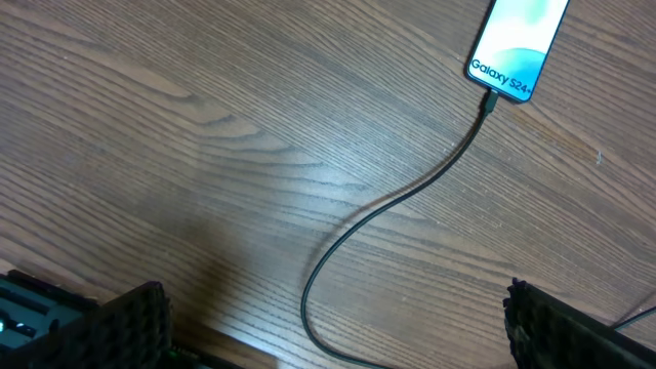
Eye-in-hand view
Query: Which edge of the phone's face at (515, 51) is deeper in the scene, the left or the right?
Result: right
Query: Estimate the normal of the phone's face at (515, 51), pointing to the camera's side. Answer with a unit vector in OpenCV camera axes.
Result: [0.12, -0.01, -0.99]
